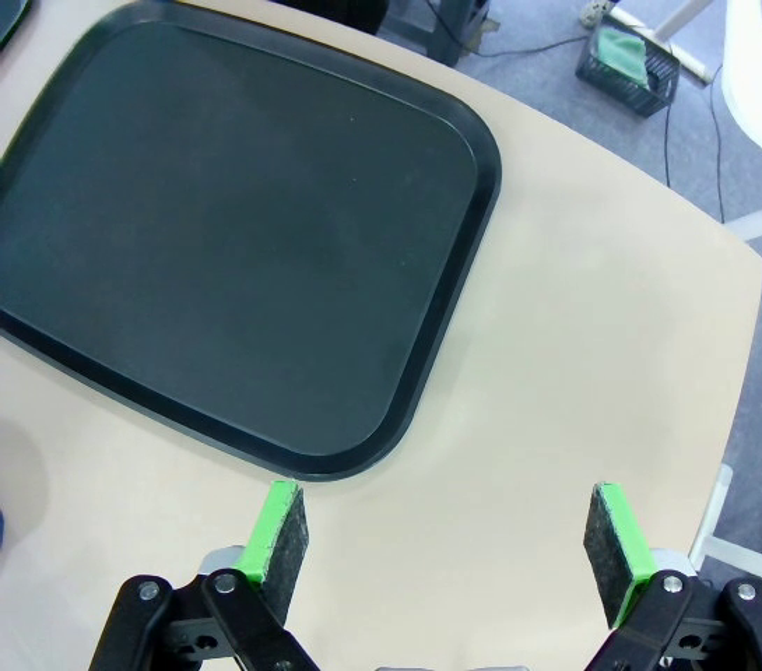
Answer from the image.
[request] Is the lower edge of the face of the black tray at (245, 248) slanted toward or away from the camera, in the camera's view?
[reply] Toward
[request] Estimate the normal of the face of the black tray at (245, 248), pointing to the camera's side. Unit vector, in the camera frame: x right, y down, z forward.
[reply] (0.11, -0.08, -0.99)
